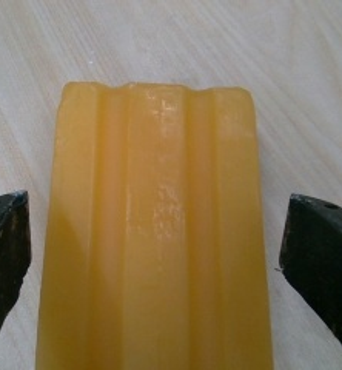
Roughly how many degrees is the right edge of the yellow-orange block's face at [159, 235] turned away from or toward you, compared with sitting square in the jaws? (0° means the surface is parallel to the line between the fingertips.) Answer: 0°
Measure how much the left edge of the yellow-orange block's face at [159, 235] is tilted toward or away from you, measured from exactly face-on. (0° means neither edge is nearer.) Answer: Toward me by 6°
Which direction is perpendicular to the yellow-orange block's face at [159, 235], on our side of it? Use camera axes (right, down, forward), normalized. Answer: (0.14, -0.24, -0.96)
